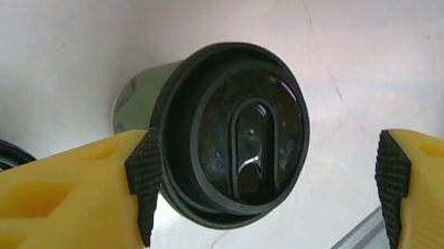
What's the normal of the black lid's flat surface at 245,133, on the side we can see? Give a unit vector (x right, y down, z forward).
[0.51, 0.11, -0.86]
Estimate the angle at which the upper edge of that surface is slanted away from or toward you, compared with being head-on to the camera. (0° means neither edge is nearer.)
8° toward me
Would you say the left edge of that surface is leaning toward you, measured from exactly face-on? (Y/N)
Y
